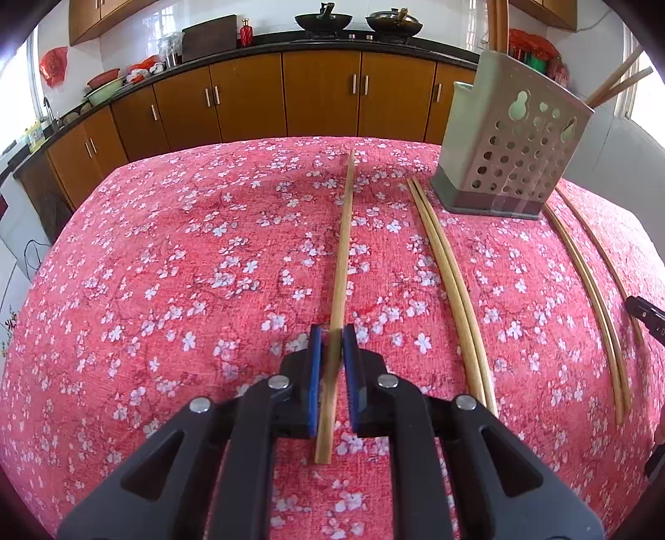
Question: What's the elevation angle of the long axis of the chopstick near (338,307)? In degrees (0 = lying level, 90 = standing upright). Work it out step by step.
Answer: Ends: upper (352,149); lower (321,464)
Axis, lower to upper (right, down, forward): (0.09, -0.78, 0.62)
Up: (0.02, -0.62, -0.78)
Result: 0 degrees

